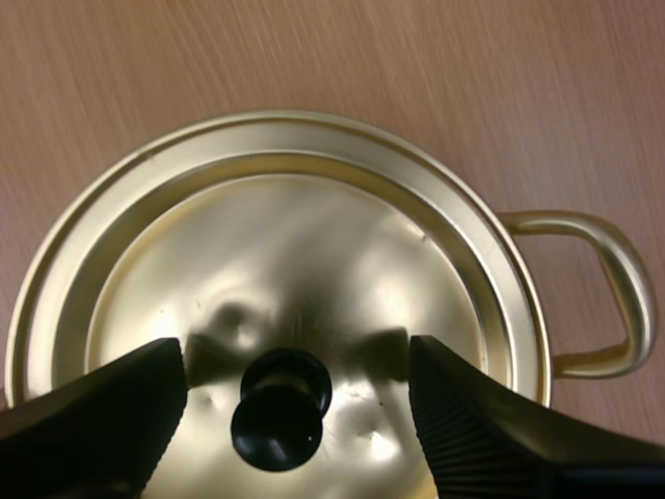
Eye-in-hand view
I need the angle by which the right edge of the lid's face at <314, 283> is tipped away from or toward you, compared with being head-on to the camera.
toward by 4°
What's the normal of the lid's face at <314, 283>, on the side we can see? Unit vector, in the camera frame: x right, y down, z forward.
(-0.03, -0.01, -1.00)
